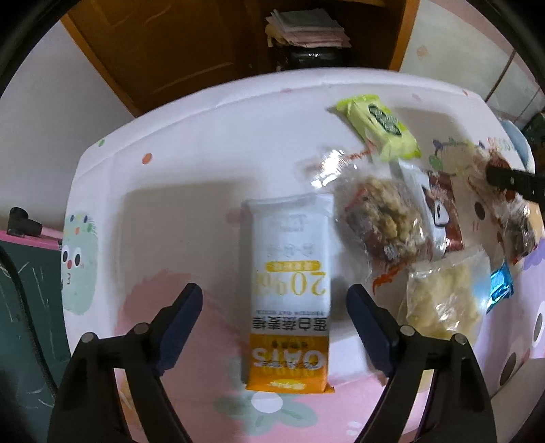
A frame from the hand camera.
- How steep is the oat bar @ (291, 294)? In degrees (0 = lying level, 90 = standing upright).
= 6°
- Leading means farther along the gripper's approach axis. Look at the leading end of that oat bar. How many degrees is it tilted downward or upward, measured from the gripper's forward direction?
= up by 54°
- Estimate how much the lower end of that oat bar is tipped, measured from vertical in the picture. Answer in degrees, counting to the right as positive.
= -1
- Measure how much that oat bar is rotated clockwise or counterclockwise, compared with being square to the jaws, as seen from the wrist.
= CW by 3°
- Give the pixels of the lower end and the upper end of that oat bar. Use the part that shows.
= (287, 394) and (292, 193)
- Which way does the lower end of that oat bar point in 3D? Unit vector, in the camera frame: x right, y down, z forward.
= [-0.04, 0.92, -0.39]
